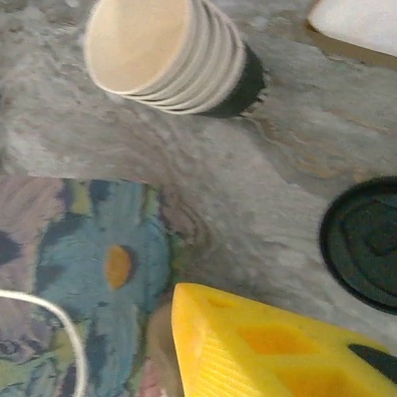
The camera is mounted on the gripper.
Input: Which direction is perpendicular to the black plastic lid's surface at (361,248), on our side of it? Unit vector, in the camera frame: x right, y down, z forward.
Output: [-0.41, 0.08, -0.91]
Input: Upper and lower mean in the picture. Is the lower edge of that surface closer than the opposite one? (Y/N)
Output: N
